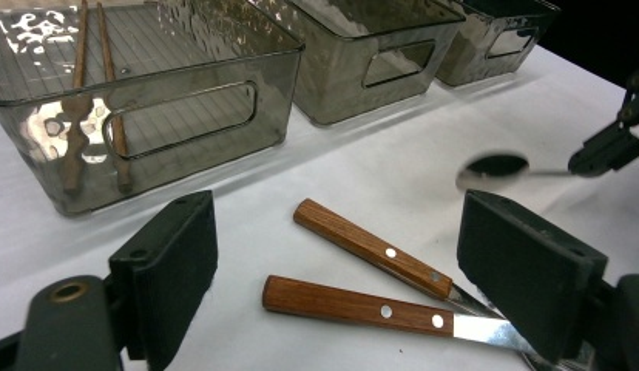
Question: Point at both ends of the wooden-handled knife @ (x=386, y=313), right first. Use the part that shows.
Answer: (x=534, y=338) and (x=262, y=292)

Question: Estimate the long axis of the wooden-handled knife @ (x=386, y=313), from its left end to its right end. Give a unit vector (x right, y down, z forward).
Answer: [0.98, 0.19, 0.09]

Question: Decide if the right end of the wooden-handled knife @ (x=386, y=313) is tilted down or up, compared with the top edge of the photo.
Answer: Down.

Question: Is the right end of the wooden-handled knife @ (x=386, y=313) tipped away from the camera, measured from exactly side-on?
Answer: Yes.

